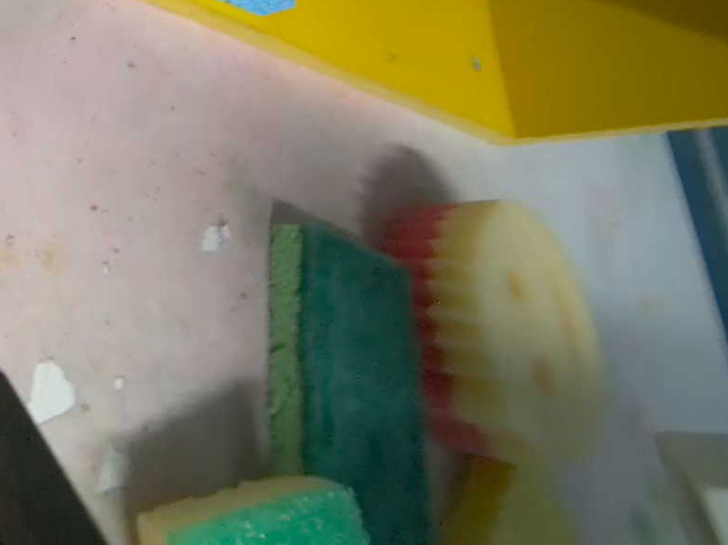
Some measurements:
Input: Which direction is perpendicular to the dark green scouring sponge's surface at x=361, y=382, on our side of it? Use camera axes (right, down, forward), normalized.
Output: x=0.88, y=-0.04, z=-0.48
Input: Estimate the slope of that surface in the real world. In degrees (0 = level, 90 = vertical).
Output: 1 degree
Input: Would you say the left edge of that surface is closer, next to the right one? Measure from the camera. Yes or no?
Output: yes
